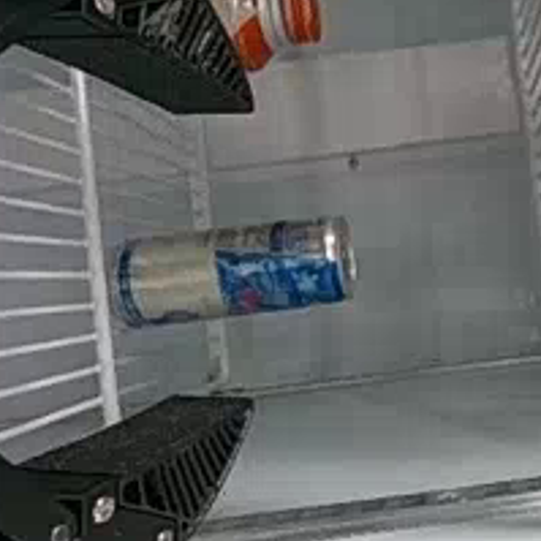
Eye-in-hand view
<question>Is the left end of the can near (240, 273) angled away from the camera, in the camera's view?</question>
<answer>yep</answer>
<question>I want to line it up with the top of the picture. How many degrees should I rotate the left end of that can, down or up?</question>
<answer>turn it 7 degrees up</answer>
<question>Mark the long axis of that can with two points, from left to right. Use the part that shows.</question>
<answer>(110, 290) and (354, 258)</answer>
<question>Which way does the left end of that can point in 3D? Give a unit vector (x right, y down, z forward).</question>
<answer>(-0.94, 0.13, 0.30)</answer>
